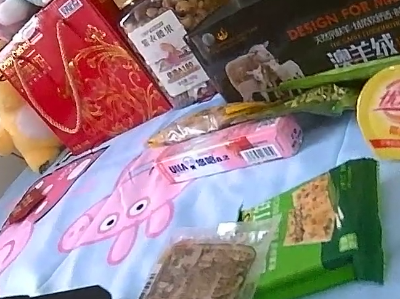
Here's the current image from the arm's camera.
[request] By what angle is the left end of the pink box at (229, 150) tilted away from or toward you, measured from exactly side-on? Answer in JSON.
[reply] {"direction": "away", "degrees": 41}
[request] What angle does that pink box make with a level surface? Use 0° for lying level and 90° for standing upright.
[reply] 1 deg
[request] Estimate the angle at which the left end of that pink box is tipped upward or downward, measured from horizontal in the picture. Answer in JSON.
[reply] {"direction": "down", "degrees": 15}
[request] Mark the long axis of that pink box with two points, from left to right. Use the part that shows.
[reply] (157, 170) and (301, 131)
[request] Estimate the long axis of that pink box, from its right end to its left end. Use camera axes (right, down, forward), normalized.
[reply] x=-0.70, y=0.21, z=0.68
